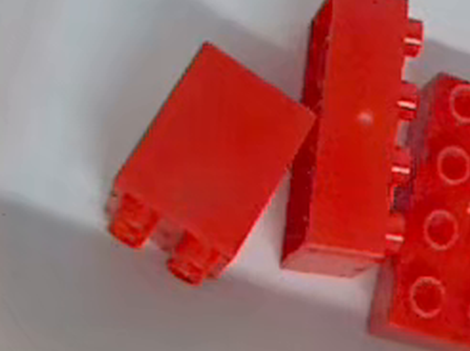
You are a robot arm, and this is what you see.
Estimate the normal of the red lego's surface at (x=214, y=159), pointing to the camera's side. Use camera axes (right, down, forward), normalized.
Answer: (0.14, -0.21, -0.97)
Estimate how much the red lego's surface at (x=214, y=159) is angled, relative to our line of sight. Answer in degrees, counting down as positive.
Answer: -13
